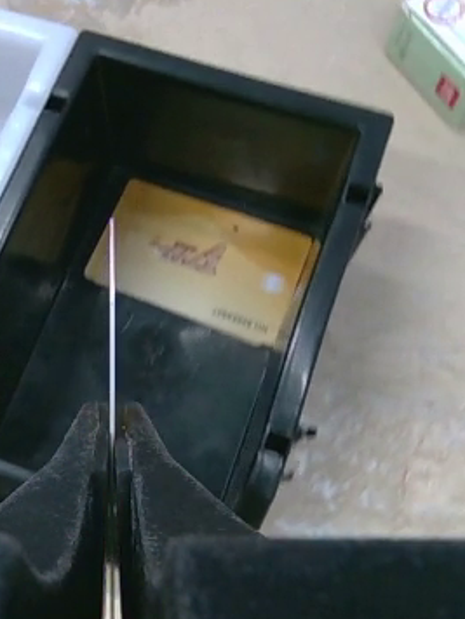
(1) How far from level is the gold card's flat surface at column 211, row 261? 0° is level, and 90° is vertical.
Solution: 2°.
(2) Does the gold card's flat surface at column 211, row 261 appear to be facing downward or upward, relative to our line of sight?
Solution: Up.
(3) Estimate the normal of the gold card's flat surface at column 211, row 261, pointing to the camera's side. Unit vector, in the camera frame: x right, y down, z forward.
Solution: [0.06, -0.30, -0.95]
